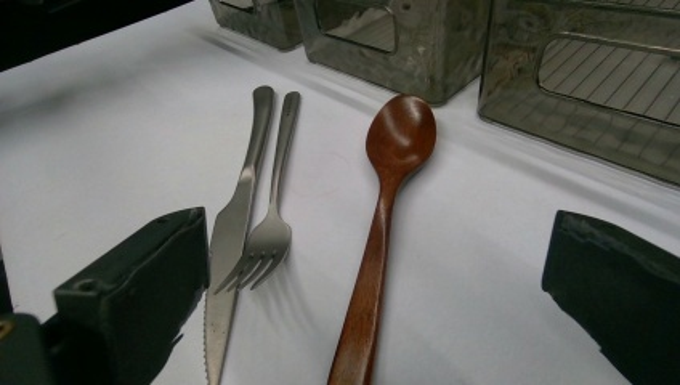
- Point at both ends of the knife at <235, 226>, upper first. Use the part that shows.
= <269, 87> and <198, 383>
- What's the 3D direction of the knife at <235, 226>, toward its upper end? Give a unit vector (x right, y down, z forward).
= (-0.01, -0.73, 0.68)
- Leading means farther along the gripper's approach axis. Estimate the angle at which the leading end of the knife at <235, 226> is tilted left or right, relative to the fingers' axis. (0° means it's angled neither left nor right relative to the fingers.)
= left by 1 degree
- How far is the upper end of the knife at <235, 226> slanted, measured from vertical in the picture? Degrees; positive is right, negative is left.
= 13
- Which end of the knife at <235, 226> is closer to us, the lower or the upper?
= lower
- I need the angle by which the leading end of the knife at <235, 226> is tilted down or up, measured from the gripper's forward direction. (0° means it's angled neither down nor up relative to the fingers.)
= up by 29 degrees
